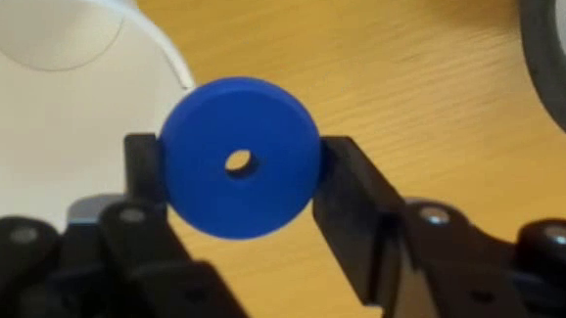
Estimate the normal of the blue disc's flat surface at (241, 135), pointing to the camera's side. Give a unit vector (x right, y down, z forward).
[0.21, 0.31, -0.93]
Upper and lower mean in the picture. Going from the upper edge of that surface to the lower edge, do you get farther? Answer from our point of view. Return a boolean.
True
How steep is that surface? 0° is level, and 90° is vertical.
15°.
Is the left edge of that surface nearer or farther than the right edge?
Nearer.
